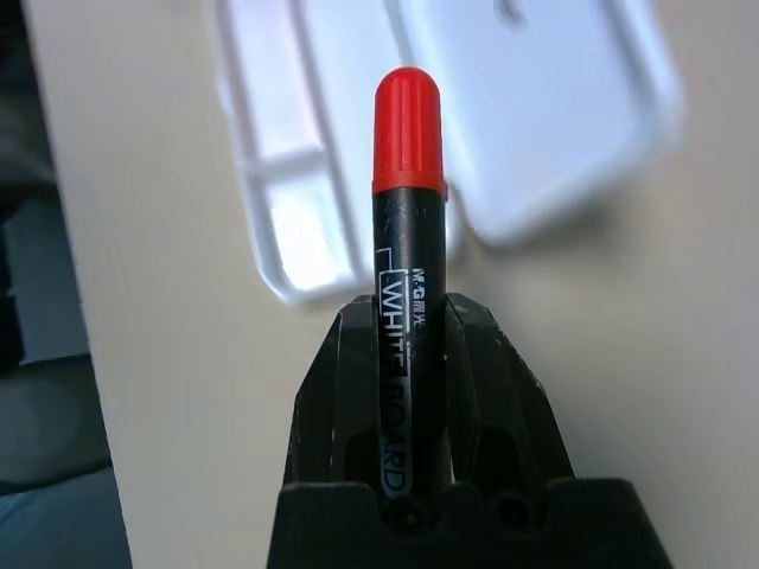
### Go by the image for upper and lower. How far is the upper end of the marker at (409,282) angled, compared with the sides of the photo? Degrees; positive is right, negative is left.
-2

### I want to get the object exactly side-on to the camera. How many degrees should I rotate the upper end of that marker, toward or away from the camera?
turn it toward the camera by 7°

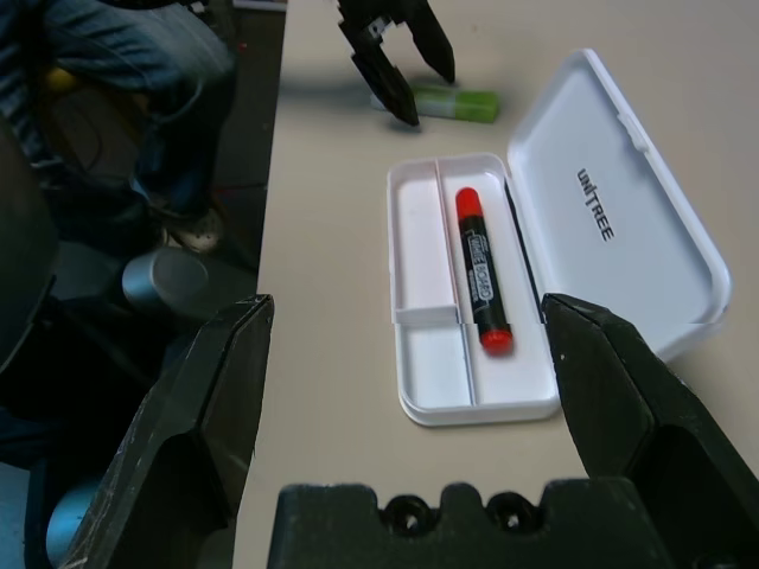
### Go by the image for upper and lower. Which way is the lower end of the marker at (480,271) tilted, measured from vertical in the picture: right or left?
right

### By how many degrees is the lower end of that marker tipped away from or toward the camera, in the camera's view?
toward by 39°

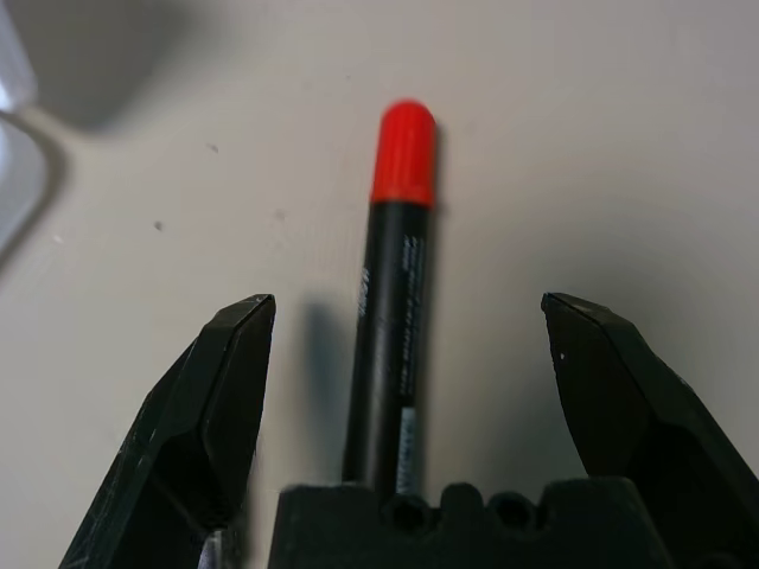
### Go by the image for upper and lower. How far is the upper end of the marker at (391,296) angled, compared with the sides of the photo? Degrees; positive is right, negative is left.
6

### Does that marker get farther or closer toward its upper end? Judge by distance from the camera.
farther

